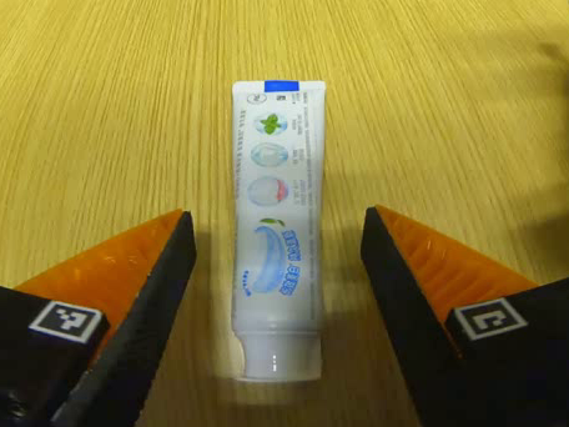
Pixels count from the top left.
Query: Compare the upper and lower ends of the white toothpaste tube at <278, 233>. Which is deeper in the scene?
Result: Upper
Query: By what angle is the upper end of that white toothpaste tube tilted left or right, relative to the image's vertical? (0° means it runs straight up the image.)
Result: 0°
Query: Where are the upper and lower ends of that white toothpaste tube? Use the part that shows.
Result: <278, 81> and <278, 381>
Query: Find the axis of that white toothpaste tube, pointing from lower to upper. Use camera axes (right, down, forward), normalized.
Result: [-0.01, -0.96, 0.27]
